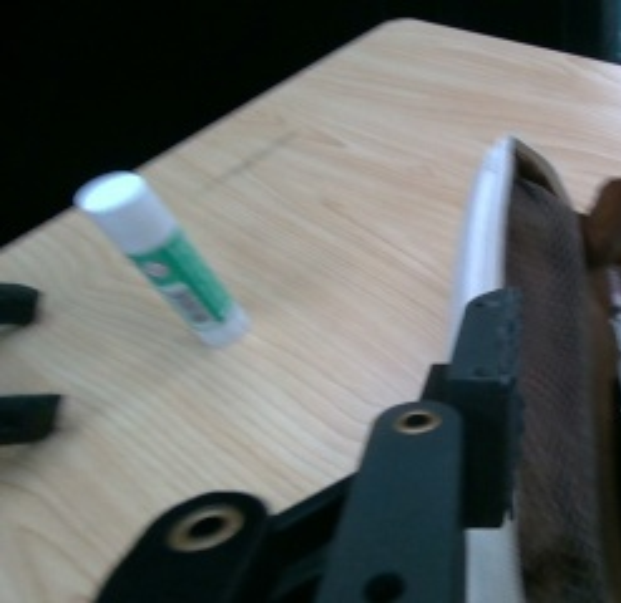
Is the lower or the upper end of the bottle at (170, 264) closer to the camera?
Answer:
Upper
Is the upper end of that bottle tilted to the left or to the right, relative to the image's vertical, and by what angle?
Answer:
Left by 39°
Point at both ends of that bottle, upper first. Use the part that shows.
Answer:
(99, 176) and (232, 341)
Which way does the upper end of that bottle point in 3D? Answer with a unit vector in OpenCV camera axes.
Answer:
[-0.35, -0.65, -0.67]
